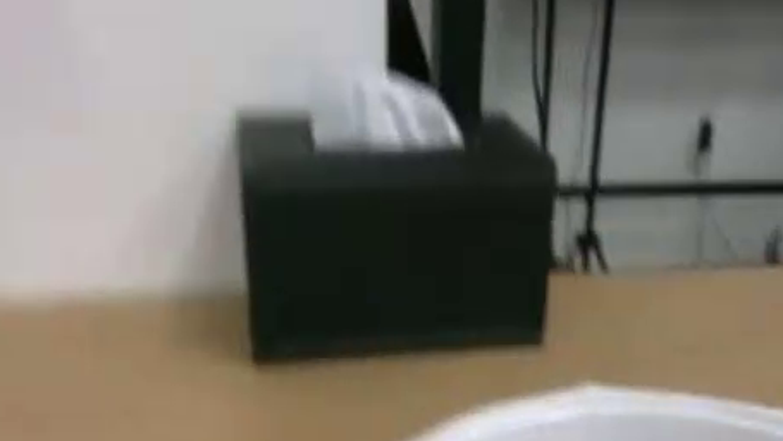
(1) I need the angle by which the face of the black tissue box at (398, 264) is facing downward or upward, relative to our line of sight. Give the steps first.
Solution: Normal (right, down, forward): [0.19, 0.29, -0.94]
Result: 19 degrees down
